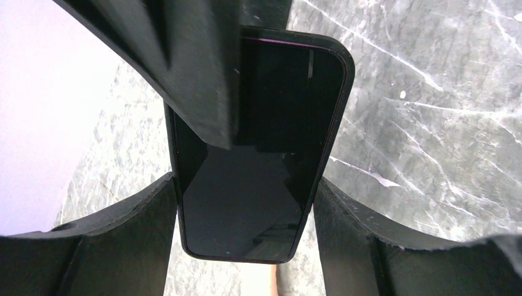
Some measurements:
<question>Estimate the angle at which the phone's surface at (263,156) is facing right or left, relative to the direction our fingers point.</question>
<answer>0°</answer>
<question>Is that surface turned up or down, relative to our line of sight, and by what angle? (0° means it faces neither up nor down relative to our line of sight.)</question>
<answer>36° down</answer>
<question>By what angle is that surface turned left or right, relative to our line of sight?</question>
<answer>1° right</answer>
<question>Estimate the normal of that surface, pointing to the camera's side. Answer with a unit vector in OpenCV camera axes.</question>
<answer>[0.00, 0.56, -0.83]</answer>
